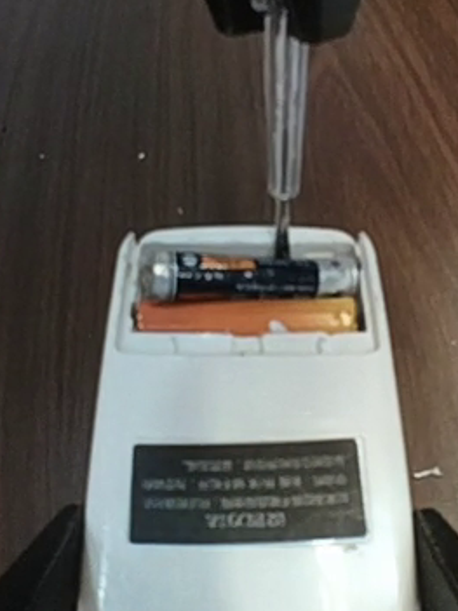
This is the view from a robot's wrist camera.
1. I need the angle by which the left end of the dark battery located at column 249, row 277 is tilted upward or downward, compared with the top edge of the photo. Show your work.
Ends: left column 141, row 275; right column 357, row 278
Result: Up by 1 deg.
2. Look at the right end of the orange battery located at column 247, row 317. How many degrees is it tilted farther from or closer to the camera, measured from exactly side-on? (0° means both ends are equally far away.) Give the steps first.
Ends: right column 358, row 314; left column 136, row 317
Axis, left to right (right, down, forward): x=1.00, y=-0.01, z=0.00
Result: Farther by 2 deg.
